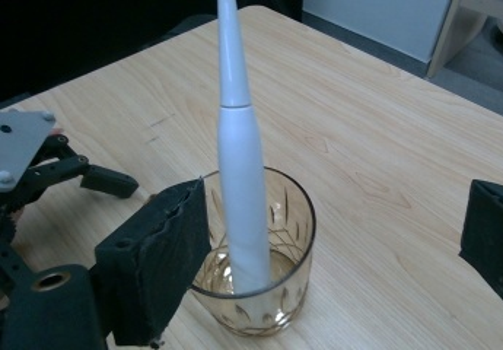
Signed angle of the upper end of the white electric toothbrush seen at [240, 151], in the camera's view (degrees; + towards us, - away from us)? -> 18
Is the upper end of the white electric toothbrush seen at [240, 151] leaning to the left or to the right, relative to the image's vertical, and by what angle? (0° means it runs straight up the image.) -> to the left by 5°
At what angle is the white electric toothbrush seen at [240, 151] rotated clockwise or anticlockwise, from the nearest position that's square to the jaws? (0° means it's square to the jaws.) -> anticlockwise by 1°
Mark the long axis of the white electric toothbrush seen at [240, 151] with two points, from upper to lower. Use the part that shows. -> [226, 0] and [252, 292]
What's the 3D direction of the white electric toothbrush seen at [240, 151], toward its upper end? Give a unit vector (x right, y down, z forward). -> (-0.07, -0.94, -0.33)
